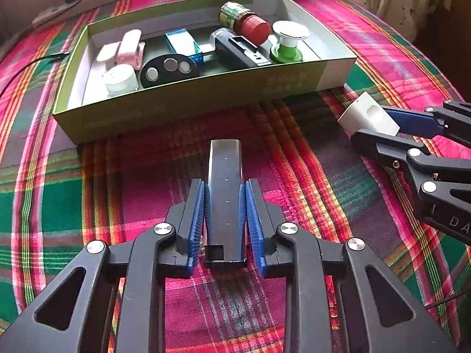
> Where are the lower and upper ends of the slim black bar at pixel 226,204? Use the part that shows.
226,269 and 226,139
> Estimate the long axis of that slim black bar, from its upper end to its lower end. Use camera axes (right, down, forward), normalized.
[0.02, 0.88, -0.48]
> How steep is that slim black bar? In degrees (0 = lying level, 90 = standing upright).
3°
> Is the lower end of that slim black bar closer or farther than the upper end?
Closer
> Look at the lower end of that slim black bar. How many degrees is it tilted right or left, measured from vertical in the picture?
0°
